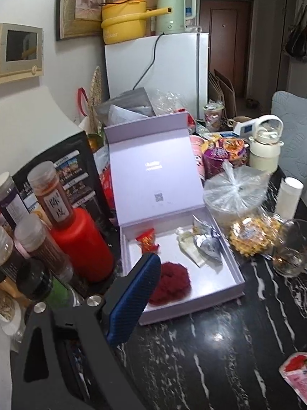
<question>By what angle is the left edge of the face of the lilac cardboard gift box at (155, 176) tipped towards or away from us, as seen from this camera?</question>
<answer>away from us by 6°</answer>
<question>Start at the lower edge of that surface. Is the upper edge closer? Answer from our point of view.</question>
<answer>no</answer>
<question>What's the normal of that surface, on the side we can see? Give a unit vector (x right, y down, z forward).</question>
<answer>[-0.11, -0.24, -0.97]</answer>
